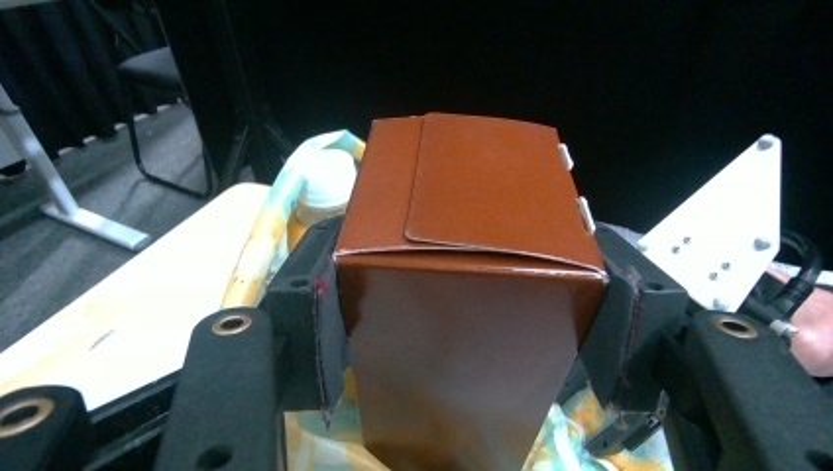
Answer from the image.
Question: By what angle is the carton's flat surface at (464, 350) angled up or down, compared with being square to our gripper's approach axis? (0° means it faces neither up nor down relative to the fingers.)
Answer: Down by 18°.

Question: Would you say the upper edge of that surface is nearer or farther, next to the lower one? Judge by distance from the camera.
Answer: Nearer.

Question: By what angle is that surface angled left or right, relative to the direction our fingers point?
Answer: Left by 3°.

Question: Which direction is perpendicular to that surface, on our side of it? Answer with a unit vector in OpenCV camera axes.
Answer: [-0.06, 0.59, -0.81]

